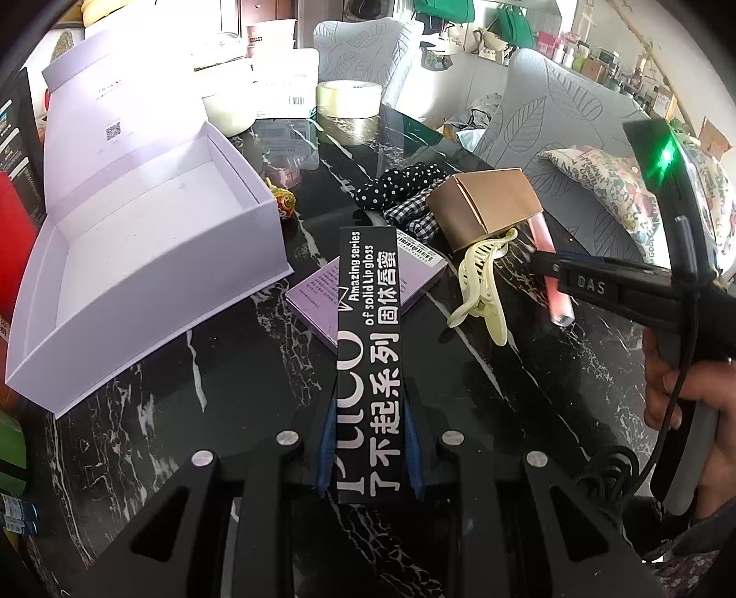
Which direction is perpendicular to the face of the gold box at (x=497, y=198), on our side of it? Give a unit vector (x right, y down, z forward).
(0.37, -0.19, -0.91)

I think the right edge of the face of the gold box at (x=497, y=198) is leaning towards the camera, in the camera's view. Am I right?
no

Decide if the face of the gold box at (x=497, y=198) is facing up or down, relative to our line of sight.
up

